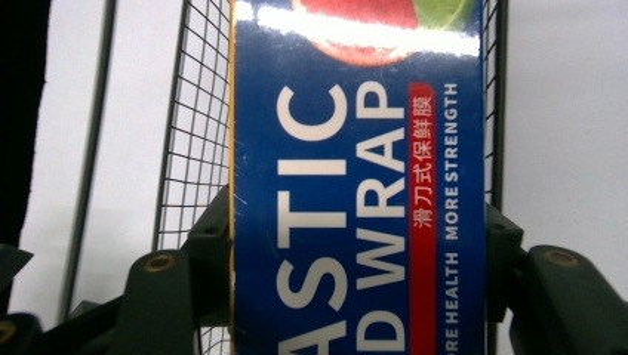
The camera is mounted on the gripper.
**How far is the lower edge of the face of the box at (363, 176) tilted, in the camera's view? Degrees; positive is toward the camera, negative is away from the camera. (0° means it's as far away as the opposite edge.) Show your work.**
Normal (right, down, forward): (-0.06, 0.02, -1.00)
Result: -1

